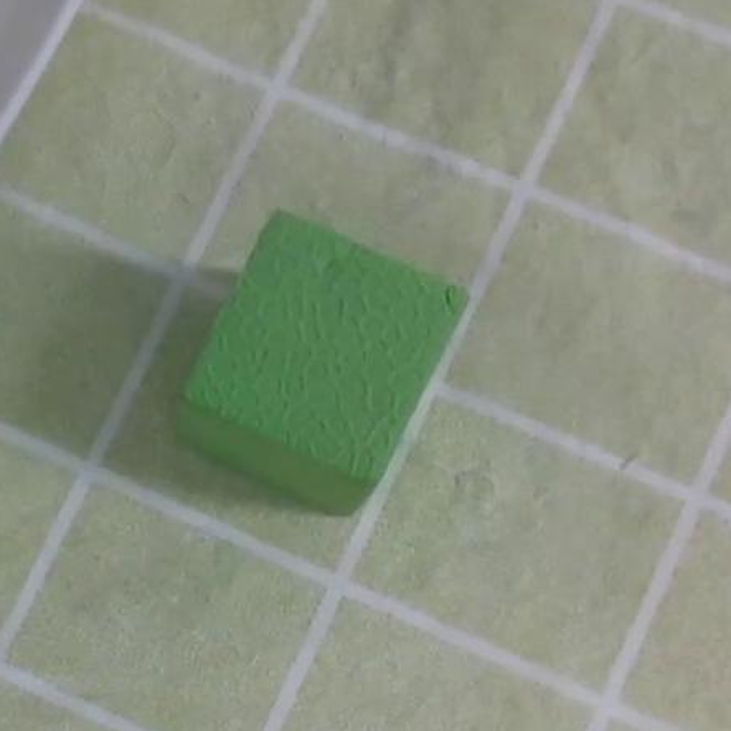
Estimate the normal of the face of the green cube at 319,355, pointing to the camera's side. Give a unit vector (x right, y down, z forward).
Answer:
(0.13, -0.28, -0.95)
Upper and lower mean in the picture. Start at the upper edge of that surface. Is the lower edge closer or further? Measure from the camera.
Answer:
closer
